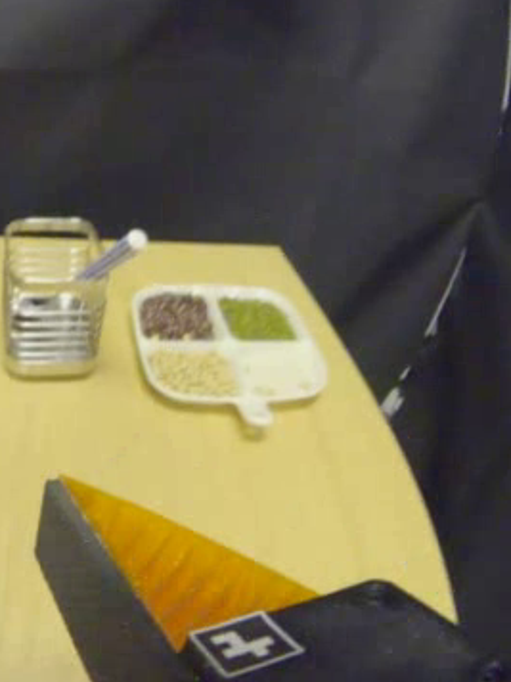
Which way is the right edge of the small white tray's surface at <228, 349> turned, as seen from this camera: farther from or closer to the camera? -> farther
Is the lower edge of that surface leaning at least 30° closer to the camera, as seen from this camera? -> yes
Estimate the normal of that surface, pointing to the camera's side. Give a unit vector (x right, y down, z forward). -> [0.24, -0.79, -0.57]
